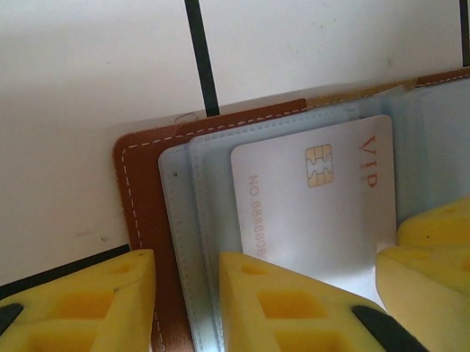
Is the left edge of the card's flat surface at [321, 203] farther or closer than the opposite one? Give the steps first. Normal (right, down, forward): x=0.45, y=0.16, z=-0.88
Result: Closer.
